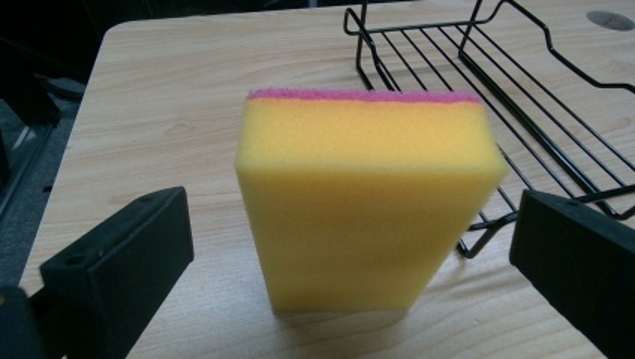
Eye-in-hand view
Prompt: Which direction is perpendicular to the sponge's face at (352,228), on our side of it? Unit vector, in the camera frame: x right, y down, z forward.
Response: x=0.02, y=0.77, z=-0.64

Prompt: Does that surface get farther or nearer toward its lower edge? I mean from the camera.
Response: farther

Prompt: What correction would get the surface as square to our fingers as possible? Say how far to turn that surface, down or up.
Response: turn it 33 degrees up

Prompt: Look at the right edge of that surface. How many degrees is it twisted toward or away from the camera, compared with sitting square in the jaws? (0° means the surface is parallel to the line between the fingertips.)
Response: 1 degree away

